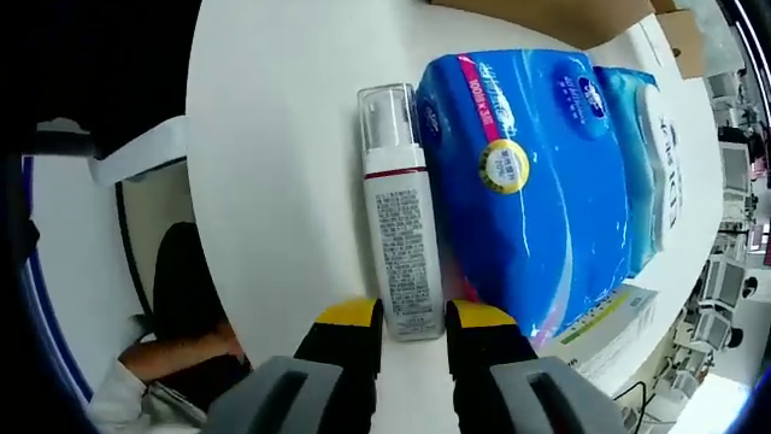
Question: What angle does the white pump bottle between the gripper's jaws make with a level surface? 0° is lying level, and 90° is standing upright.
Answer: 1°

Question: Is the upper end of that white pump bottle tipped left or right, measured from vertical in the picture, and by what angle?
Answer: 8° left

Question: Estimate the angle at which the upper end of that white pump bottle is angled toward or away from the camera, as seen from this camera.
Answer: 6° toward

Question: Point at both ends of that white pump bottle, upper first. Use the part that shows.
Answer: [381, 85] and [419, 341]

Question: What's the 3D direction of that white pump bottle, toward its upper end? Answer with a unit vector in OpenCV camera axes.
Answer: (-0.15, -0.99, -0.08)

